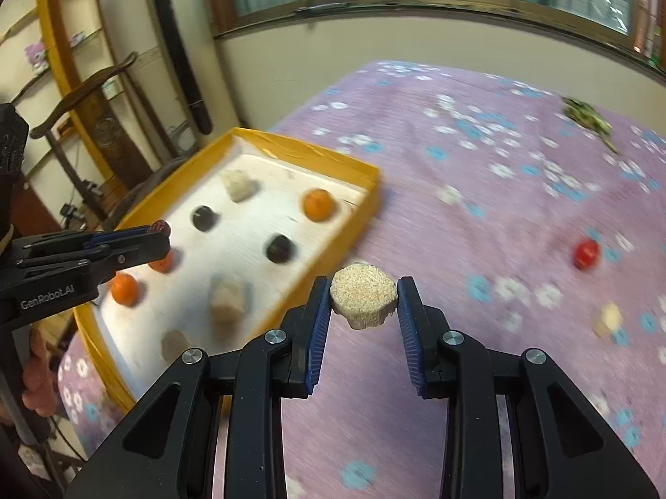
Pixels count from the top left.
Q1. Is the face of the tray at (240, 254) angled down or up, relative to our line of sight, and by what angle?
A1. Up by 37 degrees

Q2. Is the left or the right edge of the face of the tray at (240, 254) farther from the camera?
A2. The left edge

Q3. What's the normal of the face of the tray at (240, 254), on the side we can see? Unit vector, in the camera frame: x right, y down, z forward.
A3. x=-0.14, y=-0.57, z=-0.81

